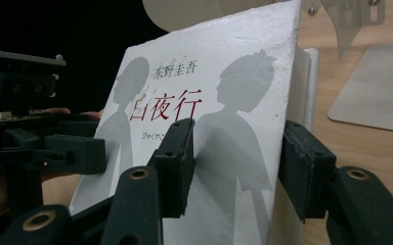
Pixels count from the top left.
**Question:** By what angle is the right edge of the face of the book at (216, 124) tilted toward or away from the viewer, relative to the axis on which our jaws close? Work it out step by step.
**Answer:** Normal (right, down, forward): (-0.59, -0.31, -0.75)
Line between the fingertips: (1.00, 0.01, -0.08)
Result: 32° toward the viewer

